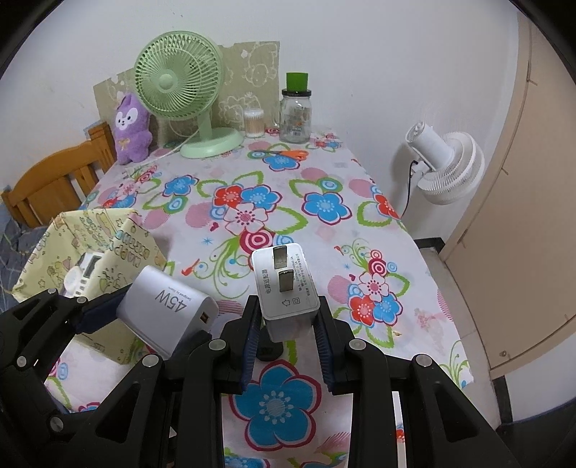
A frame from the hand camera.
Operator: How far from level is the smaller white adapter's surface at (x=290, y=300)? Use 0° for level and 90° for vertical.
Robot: 7 deg
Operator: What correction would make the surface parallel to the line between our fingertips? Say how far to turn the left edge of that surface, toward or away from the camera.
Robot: Turn it 2 deg toward the camera
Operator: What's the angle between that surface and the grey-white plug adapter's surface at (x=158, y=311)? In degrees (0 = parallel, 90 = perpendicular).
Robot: 4 deg
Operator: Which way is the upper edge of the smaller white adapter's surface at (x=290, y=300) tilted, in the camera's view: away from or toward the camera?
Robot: Away from the camera
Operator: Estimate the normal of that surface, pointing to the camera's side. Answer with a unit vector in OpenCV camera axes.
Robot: [-0.03, -0.61, -0.79]
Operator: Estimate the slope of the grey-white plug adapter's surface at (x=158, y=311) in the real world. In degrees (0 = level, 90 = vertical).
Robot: 3 deg
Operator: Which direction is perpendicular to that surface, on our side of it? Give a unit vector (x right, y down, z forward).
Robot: [-0.01, -0.66, -0.75]
